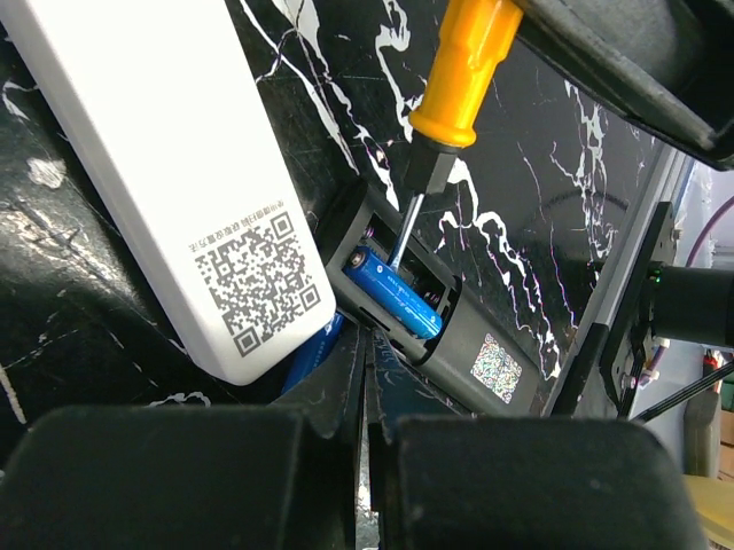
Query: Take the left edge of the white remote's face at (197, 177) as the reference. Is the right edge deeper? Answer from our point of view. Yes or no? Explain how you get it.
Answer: Normal (right, down, forward): x=0.68, y=0.07, z=-0.73
Result: yes
